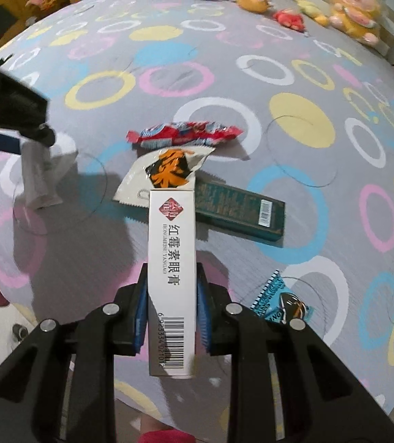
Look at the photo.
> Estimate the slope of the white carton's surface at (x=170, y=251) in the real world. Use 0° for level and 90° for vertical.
5°.
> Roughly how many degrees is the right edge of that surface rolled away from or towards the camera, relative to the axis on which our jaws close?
2° away from the camera.
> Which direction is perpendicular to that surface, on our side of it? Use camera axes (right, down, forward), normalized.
[0.15, -0.23, -0.96]
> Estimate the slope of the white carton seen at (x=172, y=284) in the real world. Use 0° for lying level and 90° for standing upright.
6°.
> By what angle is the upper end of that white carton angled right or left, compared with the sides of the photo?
1° right.
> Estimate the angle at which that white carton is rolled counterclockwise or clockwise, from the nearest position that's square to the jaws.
1° clockwise.
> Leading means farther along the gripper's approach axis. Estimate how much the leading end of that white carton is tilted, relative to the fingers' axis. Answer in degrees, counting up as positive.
63
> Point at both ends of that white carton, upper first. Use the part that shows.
(x=174, y=188) and (x=169, y=378)
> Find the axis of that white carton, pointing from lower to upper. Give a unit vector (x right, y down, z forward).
[0.00, -0.98, 0.21]
